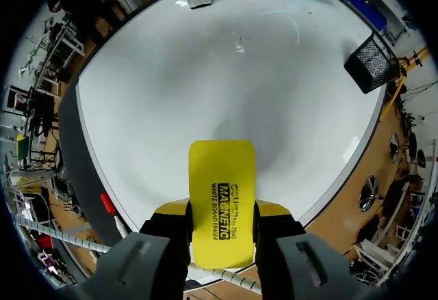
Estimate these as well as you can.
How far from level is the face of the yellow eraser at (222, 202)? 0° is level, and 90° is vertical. 8 degrees
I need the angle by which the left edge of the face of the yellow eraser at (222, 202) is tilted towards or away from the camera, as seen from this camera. 0 degrees
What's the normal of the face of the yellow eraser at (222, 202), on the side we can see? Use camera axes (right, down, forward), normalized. [-0.02, -0.12, -0.99]
